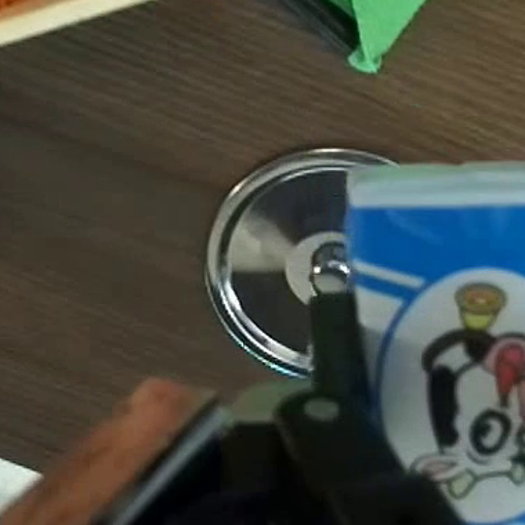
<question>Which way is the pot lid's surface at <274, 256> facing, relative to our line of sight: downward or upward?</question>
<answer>down</answer>
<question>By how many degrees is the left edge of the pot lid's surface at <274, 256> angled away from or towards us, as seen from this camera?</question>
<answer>away by 7 degrees</answer>
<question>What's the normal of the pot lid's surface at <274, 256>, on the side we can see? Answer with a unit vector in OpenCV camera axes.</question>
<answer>(-0.13, 0.43, -0.89)</answer>
